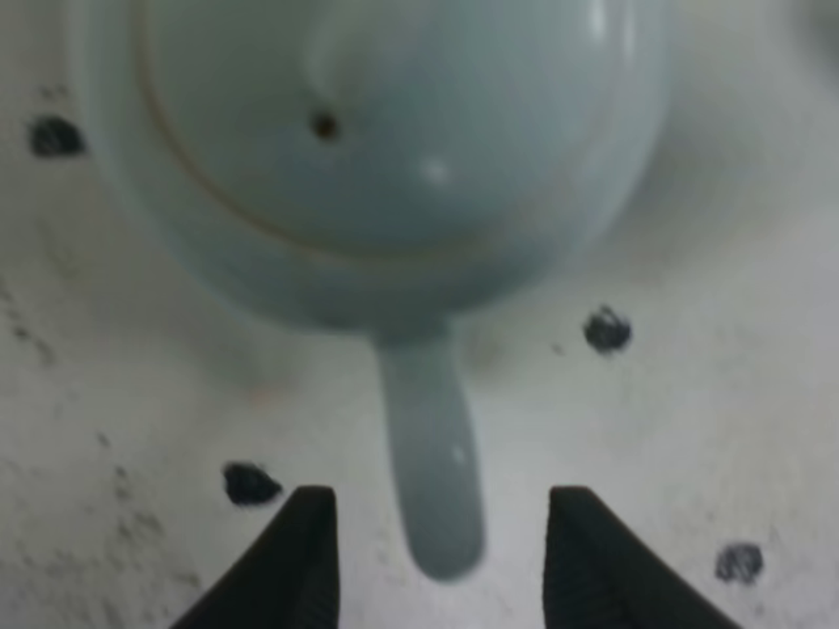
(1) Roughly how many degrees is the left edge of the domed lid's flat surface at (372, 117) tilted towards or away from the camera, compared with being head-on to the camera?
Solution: Towards the camera by 1°.
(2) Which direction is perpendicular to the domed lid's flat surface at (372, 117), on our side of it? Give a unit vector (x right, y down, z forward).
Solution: (0.08, 0.17, -0.98)
